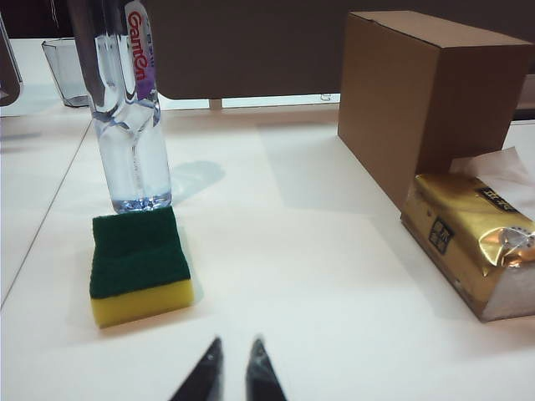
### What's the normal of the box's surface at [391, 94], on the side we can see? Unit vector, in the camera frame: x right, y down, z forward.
[-0.99, 0.11, -0.12]

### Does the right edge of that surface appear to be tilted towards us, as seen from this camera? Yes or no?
yes

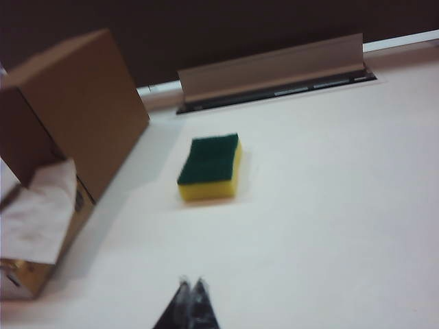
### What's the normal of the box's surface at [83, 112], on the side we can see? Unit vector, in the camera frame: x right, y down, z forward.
[0.95, -0.14, -0.28]

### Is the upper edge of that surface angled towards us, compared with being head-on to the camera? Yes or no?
no

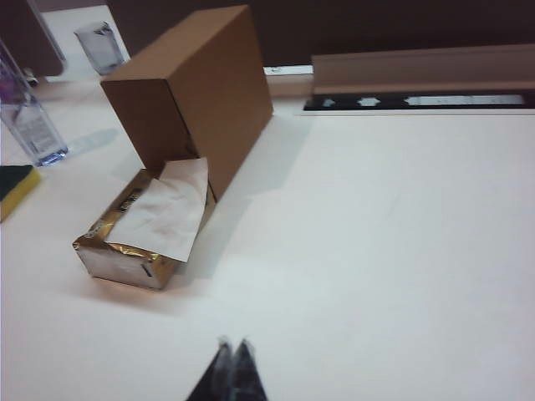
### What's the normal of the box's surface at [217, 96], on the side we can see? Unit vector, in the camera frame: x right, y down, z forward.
[0.92, 0.06, -0.39]

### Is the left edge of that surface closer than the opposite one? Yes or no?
yes

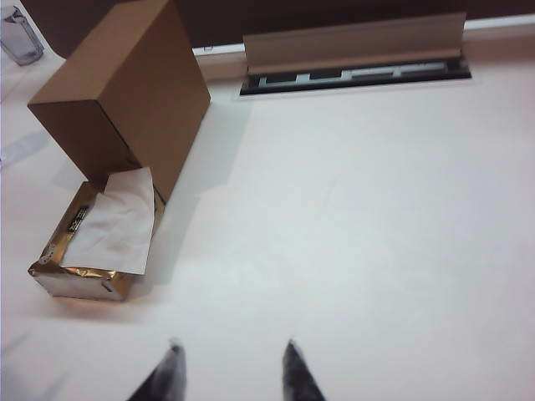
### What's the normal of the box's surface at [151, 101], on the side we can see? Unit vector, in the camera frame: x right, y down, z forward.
[0.96, 0.00, -0.27]

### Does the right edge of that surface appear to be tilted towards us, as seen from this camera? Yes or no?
no

